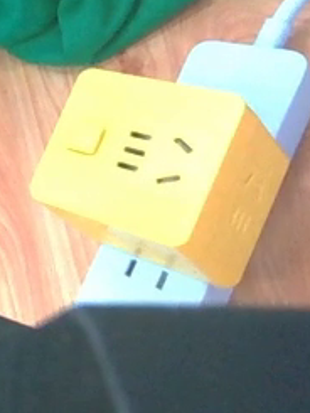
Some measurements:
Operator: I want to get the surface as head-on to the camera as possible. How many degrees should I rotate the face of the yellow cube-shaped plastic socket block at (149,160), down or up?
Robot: Turn it 20 degrees down.
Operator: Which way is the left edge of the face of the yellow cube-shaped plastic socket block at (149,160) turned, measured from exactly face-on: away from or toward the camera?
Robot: Away.
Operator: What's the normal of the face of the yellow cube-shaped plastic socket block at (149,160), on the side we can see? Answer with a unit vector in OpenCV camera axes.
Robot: (-0.28, -0.28, -0.92)
